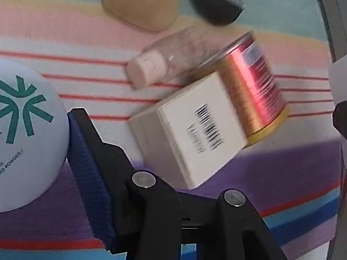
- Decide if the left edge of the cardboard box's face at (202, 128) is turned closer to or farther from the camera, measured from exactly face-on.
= closer to the camera
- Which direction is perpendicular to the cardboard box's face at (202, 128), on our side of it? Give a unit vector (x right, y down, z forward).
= x=0.52, y=-0.10, z=-0.85
